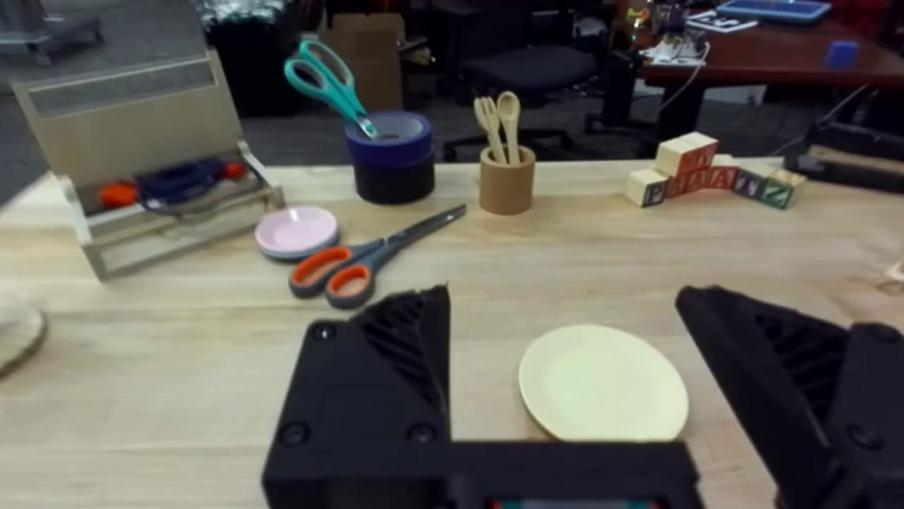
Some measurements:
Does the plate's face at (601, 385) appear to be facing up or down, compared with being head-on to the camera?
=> up
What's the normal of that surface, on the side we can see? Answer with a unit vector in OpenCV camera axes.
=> (-0.01, -0.82, -0.57)
